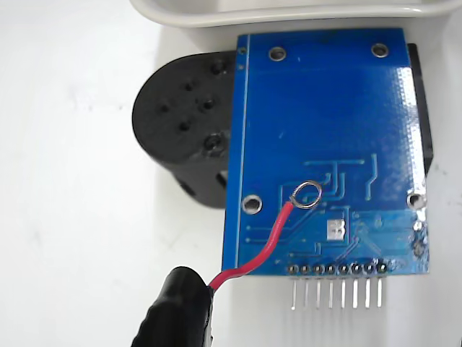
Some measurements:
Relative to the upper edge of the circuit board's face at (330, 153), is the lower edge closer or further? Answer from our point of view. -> Closer
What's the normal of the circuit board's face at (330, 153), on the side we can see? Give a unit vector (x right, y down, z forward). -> (-0.25, -0.36, -0.90)
